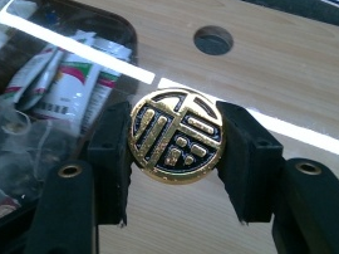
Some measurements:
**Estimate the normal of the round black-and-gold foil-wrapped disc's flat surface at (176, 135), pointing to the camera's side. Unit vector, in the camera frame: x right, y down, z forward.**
x=0.02, y=-0.30, z=-0.95

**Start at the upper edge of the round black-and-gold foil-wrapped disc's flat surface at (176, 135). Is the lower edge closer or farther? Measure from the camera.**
Closer.

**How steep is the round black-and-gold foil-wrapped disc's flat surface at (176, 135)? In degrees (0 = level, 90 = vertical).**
8°.

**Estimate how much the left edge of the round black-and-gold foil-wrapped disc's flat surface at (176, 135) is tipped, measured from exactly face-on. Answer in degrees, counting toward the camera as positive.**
3

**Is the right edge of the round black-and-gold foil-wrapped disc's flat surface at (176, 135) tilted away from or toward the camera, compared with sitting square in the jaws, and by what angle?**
Toward the camera by 3°.

